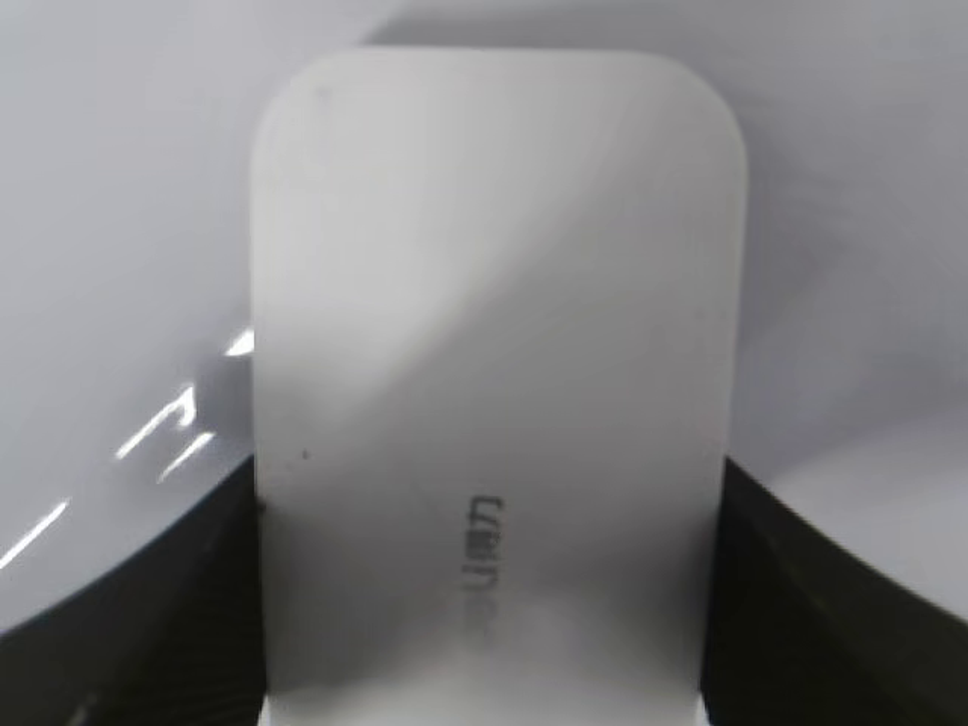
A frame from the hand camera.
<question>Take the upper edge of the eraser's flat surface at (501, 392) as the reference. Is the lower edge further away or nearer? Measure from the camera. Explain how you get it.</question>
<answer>Normal (right, down, forward): [-0.01, 0.19, -0.98]
Result: Further away.</answer>
